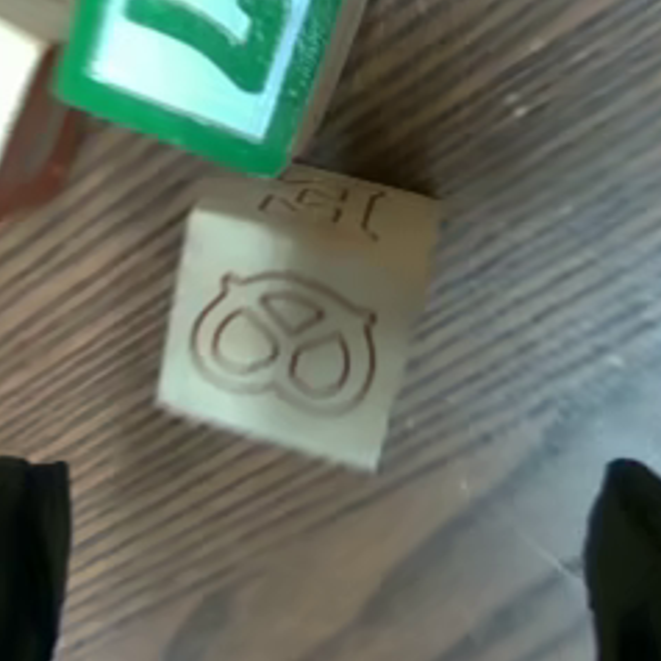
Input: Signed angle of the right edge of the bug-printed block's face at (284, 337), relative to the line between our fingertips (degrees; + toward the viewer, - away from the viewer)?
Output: 12
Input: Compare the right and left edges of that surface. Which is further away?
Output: left
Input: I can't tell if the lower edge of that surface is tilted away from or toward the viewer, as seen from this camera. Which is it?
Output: away
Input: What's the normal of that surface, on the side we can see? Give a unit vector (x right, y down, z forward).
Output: x=-0.18, y=0.40, z=-0.90
